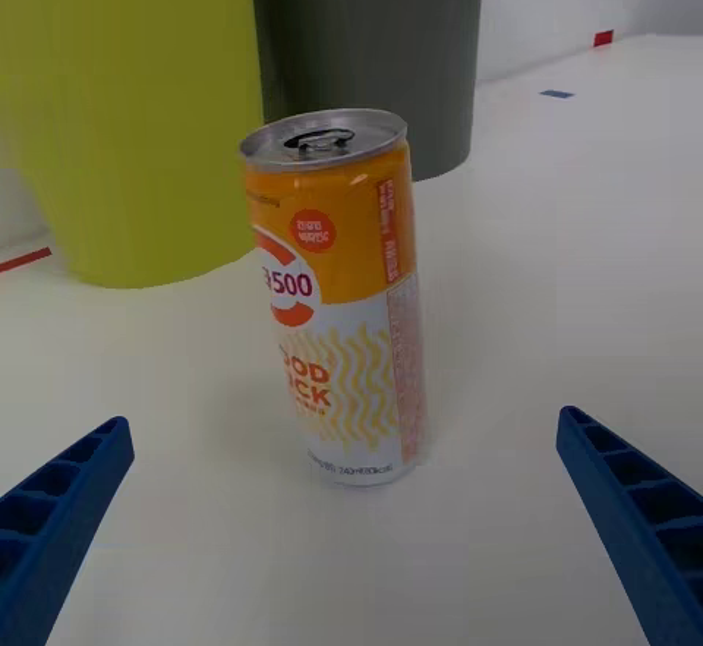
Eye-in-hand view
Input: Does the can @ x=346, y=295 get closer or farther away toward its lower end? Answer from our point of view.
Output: farther away
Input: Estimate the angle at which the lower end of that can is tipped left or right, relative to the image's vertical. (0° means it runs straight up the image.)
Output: right by 6 degrees
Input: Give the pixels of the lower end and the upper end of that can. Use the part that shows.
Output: x=367, y=485 and x=325, y=111
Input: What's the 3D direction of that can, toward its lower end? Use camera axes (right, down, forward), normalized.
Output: [0.09, 0.82, 0.57]
